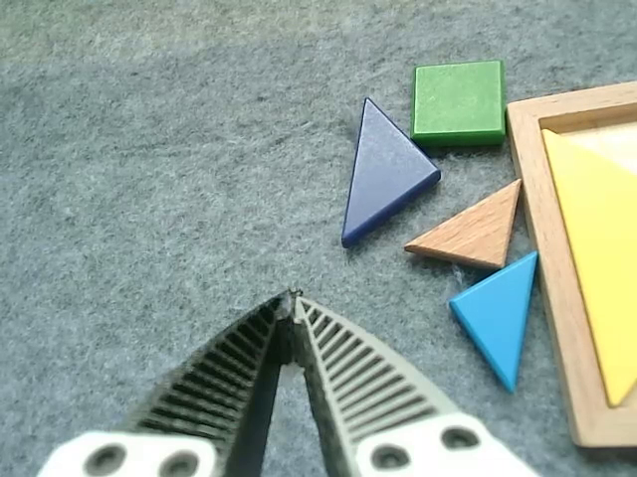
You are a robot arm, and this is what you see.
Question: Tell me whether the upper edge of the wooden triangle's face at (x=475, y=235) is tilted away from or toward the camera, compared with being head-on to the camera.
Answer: away

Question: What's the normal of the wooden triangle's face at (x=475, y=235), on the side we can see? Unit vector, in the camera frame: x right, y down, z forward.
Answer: [-0.24, -0.33, -0.91]

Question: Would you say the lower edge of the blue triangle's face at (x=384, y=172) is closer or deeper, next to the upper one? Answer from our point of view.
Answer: closer

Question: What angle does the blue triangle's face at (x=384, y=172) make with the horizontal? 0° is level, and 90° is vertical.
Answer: 1°

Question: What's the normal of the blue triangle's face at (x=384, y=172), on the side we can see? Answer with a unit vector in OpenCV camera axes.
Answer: [-0.24, -0.33, -0.91]

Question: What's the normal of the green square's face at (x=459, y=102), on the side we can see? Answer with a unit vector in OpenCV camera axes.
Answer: [-0.26, -0.33, -0.91]

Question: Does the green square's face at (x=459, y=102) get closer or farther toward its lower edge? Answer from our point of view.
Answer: closer

